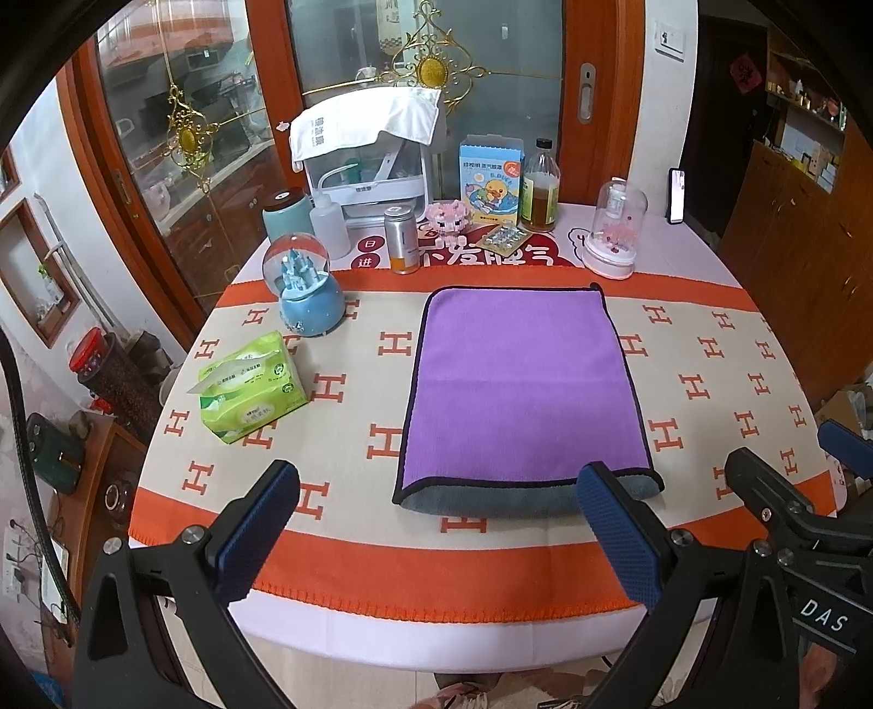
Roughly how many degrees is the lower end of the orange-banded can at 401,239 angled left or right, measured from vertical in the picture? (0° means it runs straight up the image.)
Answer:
8 degrees right
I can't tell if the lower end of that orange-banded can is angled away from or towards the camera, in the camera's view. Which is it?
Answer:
Away
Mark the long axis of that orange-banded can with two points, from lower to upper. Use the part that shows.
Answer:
406,273 and 397,206
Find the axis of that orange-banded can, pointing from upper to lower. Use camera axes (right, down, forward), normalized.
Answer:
(0.07, 0.72, 0.70)
